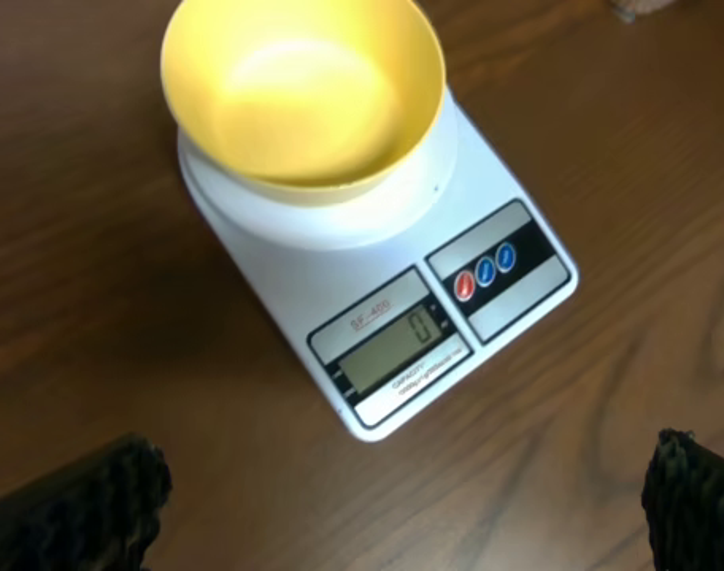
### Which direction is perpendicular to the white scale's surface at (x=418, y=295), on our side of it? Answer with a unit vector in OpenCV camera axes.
x=0.15, y=-0.19, z=-0.97

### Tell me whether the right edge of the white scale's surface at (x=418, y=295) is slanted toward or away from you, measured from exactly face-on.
Away from me.

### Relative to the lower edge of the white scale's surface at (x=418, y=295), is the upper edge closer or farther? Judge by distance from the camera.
Farther.

